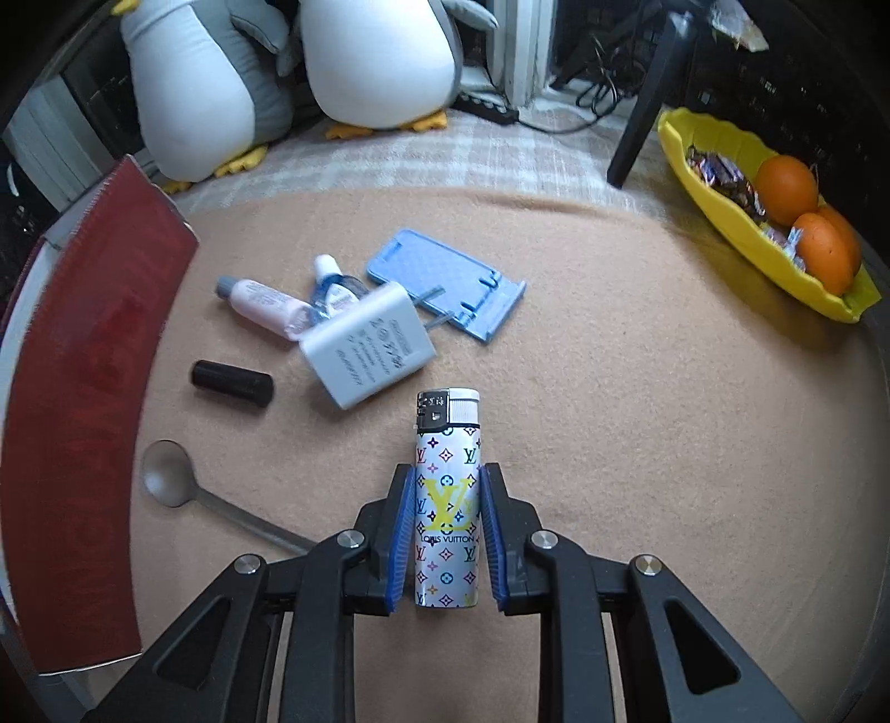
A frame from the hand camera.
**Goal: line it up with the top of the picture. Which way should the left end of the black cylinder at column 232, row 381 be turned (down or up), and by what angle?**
Turn it down by 15°

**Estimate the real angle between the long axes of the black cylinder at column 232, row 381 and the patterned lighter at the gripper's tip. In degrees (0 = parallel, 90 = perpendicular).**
79°

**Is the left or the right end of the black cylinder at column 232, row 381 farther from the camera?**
Left

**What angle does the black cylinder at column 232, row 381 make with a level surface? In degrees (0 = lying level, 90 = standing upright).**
3°

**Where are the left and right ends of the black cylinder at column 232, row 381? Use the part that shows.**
column 191, row 370 and column 274, row 392

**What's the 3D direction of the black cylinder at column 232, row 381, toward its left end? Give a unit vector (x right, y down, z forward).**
x=-0.98, y=-0.18, z=0.08

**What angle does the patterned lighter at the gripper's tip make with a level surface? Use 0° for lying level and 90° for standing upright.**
4°

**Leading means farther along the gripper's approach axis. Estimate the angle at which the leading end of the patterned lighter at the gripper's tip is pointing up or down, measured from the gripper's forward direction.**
Up by 60°

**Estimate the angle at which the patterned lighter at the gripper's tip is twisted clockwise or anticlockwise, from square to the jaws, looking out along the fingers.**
Clockwise by 1°

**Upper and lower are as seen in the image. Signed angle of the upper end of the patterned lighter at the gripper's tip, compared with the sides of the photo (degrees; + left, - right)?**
-1

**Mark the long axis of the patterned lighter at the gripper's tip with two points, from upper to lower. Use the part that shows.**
column 448, row 388 and column 445, row 607

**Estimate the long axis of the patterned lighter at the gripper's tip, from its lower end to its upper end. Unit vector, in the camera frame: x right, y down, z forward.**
x=0.01, y=-0.95, z=0.32

